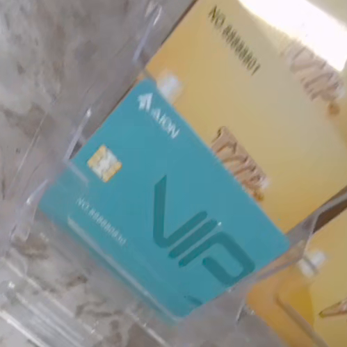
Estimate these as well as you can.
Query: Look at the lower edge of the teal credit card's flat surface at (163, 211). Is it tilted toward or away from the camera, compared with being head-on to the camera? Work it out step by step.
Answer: Normal (right, down, forward): [0.09, 0.43, -0.90]
Result: Away from the camera.
